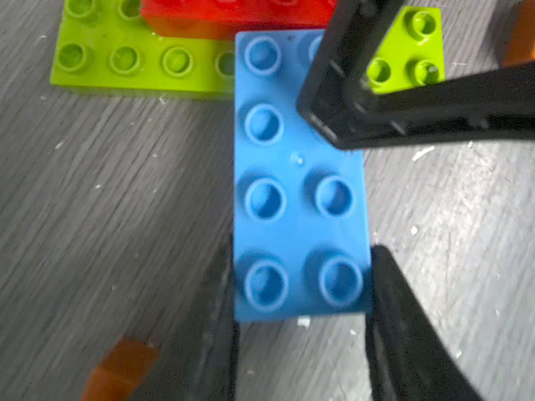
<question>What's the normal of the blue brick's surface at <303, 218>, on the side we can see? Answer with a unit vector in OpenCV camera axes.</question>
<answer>[-0.03, 0.01, -1.00]</answer>
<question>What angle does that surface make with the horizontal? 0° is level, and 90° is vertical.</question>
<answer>5 degrees</answer>
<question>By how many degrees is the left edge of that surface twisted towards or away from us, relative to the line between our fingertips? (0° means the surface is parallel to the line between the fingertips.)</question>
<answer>towards by 3 degrees</answer>
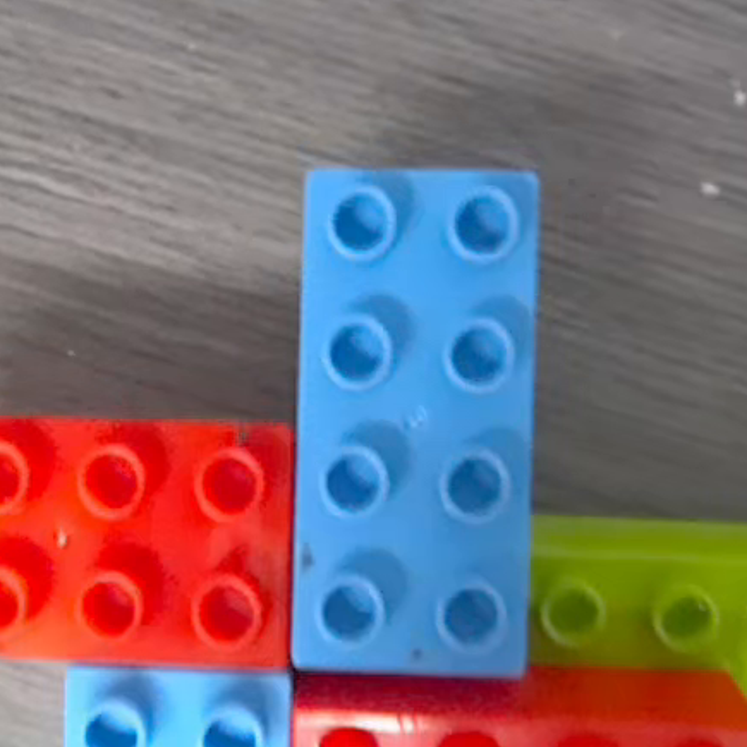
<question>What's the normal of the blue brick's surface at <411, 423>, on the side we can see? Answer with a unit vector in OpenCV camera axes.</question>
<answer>[-0.01, -0.07, -1.00]</answer>
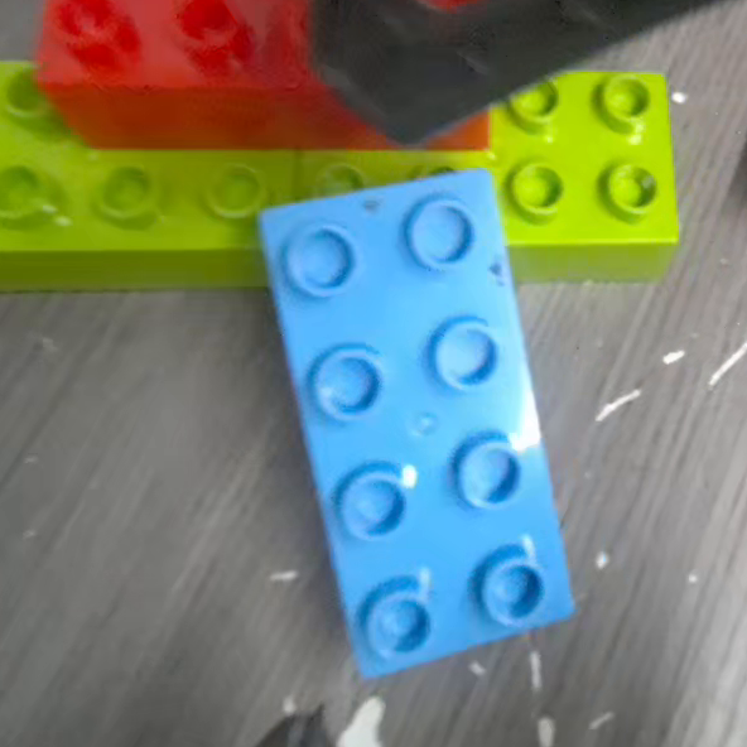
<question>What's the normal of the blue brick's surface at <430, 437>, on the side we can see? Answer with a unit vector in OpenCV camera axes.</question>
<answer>[-0.05, 0.06, -1.00]</answer>
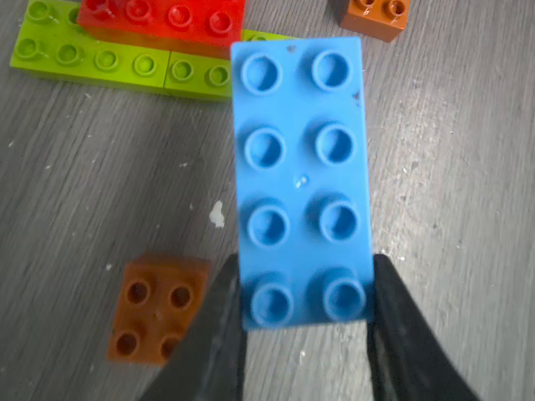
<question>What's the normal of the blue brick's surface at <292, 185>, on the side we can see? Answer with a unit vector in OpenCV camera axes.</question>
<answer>[-0.06, 0.26, -0.96]</answer>
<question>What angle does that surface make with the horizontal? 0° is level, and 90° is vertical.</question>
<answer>13 degrees</answer>
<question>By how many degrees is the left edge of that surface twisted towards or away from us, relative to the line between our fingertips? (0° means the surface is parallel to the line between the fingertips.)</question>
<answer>towards by 2 degrees</answer>
